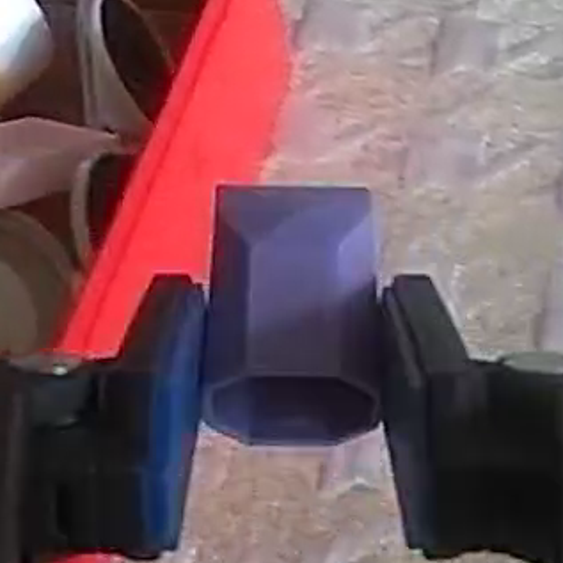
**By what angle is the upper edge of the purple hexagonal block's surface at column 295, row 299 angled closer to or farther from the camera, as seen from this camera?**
Farther by 38 degrees

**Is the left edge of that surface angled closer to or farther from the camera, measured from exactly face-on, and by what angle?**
Farther by 3 degrees

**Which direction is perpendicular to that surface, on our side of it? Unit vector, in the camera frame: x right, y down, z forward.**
x=-0.05, y=-0.63, z=-0.78

